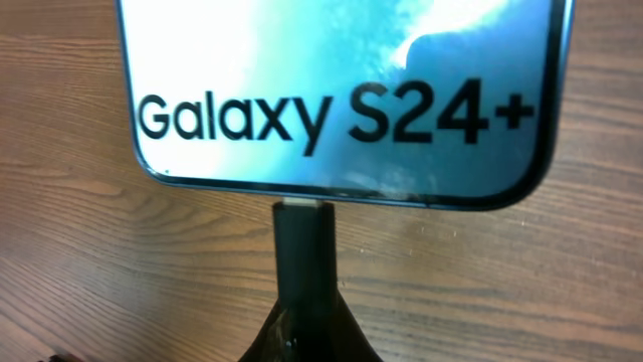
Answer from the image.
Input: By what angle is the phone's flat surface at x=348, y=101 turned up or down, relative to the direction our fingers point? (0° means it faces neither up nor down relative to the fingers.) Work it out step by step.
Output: Normal (right, down, forward): x=-0.32, y=0.21, z=-0.92
Fingers: x=0.00, y=-0.42, z=0.91
Result: up by 12°
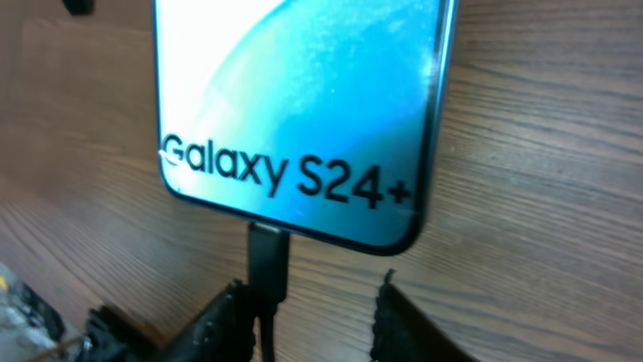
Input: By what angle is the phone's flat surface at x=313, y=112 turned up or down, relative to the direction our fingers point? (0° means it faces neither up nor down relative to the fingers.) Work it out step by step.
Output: Normal (right, down, forward): x=-0.43, y=0.18, z=-0.88
Fingers: x=0.00, y=-0.42, z=0.91
Result: up by 13°
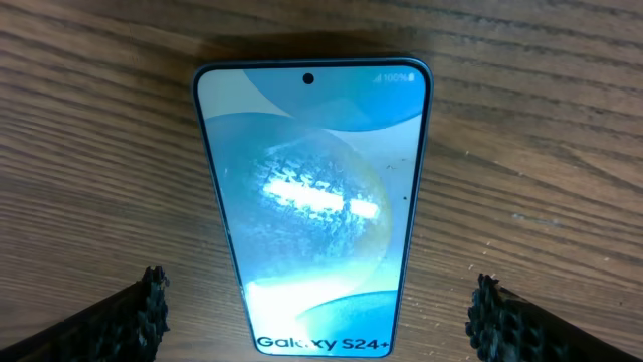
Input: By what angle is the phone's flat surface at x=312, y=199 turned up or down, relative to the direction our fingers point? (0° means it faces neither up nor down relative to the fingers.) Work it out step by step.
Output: Normal (right, down, forward): x=-0.05, y=0.53, z=-0.85
Fingers: x=0.01, y=-0.44, z=0.90
Result: down by 6°
